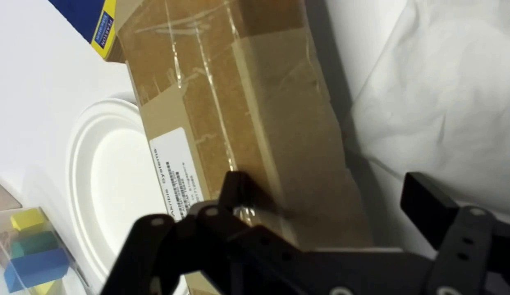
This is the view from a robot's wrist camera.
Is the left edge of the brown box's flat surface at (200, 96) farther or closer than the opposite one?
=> farther
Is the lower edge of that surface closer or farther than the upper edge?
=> farther
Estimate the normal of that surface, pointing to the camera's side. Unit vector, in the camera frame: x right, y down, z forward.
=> (-0.69, 0.20, -0.69)
